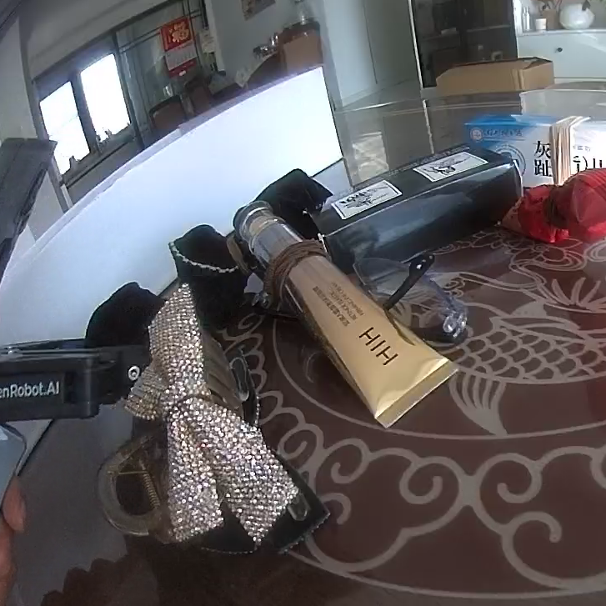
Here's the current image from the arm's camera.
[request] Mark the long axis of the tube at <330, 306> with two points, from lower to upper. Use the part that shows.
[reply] <424, 404> and <243, 206>
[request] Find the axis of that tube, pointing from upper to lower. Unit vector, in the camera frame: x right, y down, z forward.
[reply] [0.51, 0.55, -0.67]
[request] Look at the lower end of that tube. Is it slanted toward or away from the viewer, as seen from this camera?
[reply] Toward
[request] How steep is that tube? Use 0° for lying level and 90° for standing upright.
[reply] 22°
